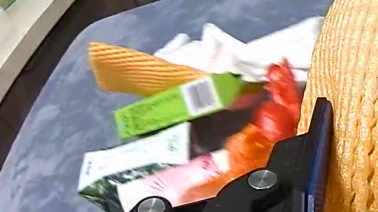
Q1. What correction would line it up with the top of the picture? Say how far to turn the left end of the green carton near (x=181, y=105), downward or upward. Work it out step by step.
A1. Ends: left (x=116, y=128); right (x=246, y=80)
Result: Turn it up by 20°

